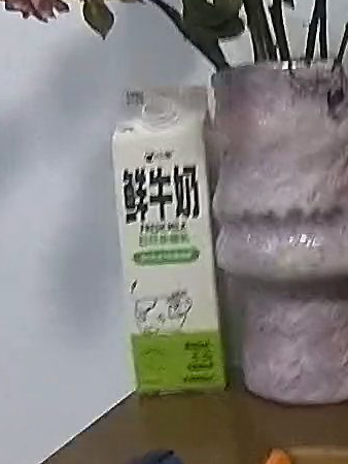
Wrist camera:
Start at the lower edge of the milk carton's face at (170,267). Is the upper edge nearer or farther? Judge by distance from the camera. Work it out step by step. Normal (right, down, forward): (-0.20, 0.11, -0.97)
Result: Nearer.
